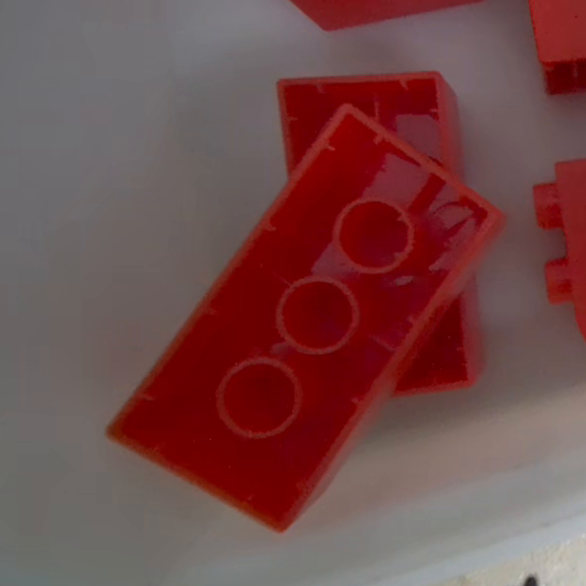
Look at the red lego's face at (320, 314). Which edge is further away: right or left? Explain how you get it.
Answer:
Normal (right, down, forward): (-0.29, 0.03, -0.96)
Result: the left edge
